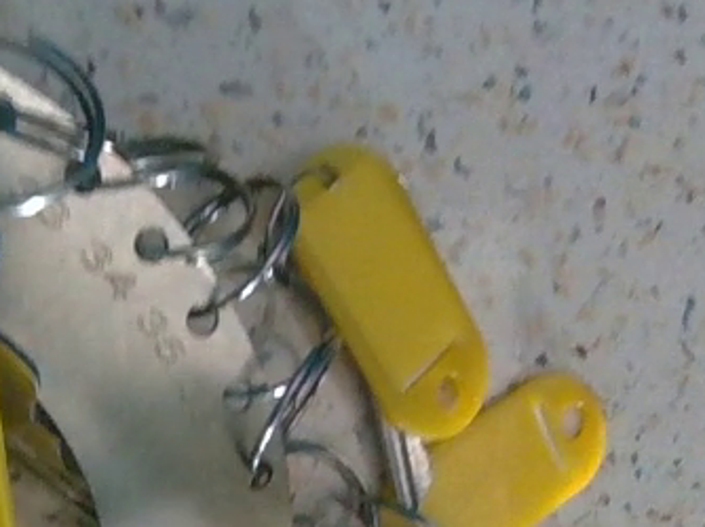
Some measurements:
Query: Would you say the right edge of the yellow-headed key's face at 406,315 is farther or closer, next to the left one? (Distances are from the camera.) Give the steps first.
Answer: Normal (right, down, forward): [0.50, -0.07, -0.86]
Result: Farther
